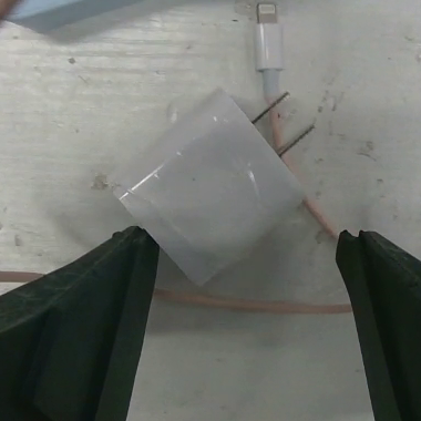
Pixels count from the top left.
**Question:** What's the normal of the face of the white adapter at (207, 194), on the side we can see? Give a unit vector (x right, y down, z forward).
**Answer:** (0.10, 0.17, -0.98)

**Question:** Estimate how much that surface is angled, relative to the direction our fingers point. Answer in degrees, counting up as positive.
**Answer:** 44

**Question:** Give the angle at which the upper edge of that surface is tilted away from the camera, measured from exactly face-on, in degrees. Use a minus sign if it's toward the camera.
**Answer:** -8

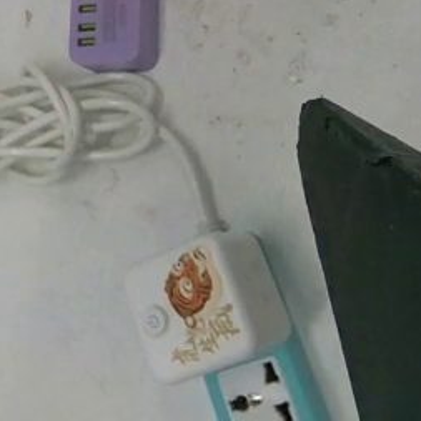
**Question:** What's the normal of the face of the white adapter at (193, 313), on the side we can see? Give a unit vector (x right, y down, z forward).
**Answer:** (-0.36, -0.01, -0.93)

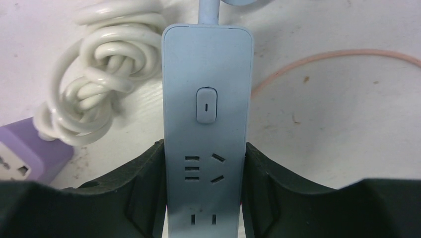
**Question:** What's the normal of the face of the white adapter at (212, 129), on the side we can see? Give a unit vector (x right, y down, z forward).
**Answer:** (0.02, 0.30, -0.95)

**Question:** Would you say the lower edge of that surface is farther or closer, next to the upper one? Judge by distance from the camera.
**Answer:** Farther.

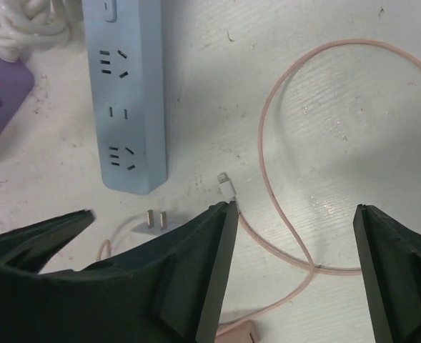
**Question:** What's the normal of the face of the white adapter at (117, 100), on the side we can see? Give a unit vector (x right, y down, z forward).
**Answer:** (-0.44, 0.32, -0.84)

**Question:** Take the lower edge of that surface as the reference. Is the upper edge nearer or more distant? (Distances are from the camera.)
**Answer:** Nearer.

